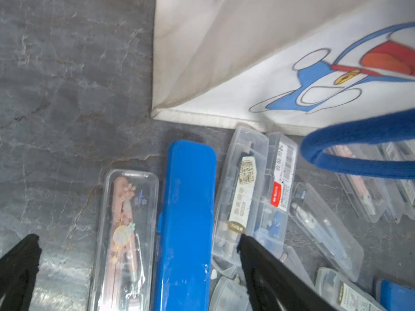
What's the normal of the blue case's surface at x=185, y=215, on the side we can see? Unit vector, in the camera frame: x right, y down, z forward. (0.61, -0.02, -0.79)
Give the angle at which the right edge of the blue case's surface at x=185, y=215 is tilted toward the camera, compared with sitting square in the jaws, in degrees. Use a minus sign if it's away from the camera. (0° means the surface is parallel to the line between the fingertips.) -19
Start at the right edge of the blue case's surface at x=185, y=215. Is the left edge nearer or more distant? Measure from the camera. Nearer
